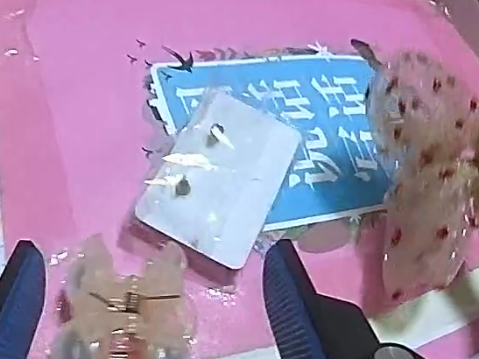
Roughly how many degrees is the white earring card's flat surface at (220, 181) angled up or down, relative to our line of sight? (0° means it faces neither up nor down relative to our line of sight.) up by 29°
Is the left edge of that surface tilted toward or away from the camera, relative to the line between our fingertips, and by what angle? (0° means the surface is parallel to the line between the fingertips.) toward by 13°
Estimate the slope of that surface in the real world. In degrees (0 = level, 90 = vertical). 6°
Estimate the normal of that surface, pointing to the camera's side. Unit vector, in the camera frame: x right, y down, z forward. x=0.37, y=-0.45, z=-0.81
